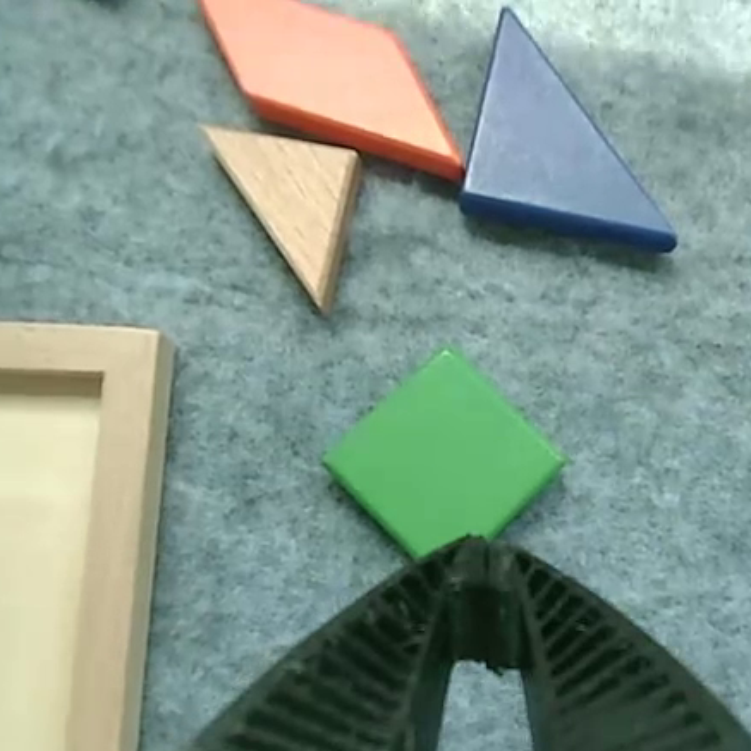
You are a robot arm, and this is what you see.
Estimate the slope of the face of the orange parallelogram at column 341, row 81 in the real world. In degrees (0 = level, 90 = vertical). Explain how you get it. Normal (right, down, forward): (-0.13, -0.26, -0.96)
Up: (-0.14, -0.20, -0.97)
Result: 4 degrees.
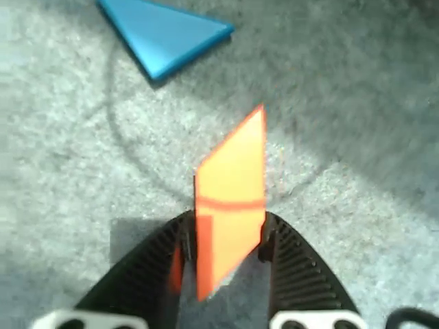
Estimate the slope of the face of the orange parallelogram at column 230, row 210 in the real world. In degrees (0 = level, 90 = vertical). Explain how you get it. Normal (right, down, forward): (0.02, 0.10, -0.99)
Up: (0.12, 0.11, -0.99)
Result: 6 degrees.
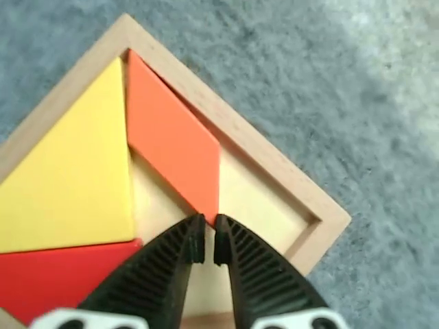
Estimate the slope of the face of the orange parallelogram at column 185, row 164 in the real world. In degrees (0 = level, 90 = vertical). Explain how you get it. Normal (right, down, forward): (0.22, 0.05, -0.97)
Up: (0.08, 0.00, -1.00)
Result: 8 degrees.
